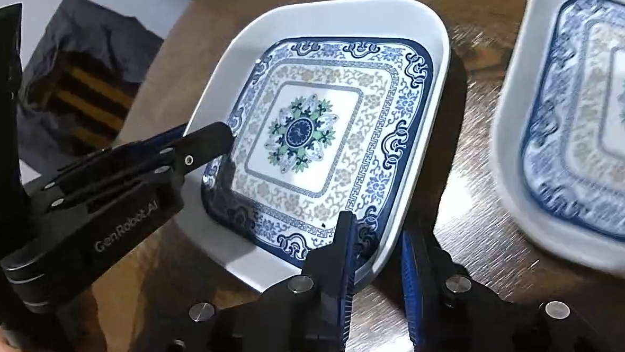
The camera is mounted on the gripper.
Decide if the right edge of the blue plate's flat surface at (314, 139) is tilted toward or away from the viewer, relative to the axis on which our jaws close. Toward
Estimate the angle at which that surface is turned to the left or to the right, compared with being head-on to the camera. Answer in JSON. {"direction": "left", "degrees": 34}
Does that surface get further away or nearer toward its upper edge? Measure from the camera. Further away
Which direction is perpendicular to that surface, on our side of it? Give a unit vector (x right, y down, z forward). x=-0.53, y=-0.27, z=-0.80
